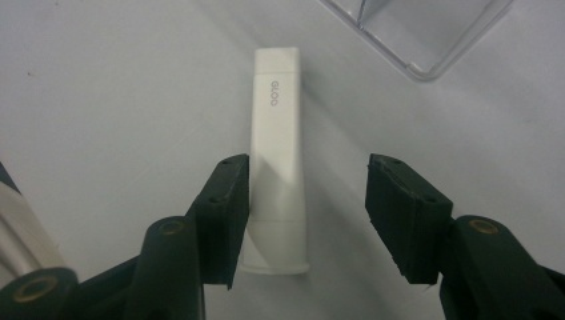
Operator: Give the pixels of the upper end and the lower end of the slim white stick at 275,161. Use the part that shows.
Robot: 275,48 and 276,274
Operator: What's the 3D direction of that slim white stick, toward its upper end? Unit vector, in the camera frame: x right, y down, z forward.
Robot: [-0.01, -0.98, 0.21]
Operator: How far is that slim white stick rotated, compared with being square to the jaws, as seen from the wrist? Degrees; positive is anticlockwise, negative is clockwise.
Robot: 1
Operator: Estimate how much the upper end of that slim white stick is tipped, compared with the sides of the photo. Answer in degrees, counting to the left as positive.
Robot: 0
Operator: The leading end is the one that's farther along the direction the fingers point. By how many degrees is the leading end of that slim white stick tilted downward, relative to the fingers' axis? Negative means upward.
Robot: -60
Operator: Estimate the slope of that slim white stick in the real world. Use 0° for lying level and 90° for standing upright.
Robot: 3 degrees
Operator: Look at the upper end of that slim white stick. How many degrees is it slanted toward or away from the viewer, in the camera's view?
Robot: 14 degrees away from the viewer
